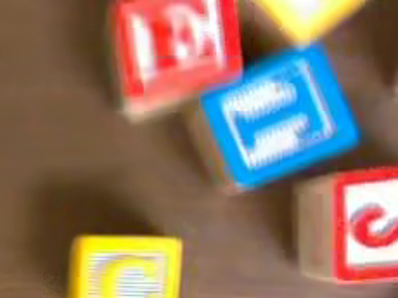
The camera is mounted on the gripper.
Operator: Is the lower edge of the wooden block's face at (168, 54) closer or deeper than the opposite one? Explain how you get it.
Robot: Normal (right, down, forward): (0.24, -0.09, -0.97)
Result: closer
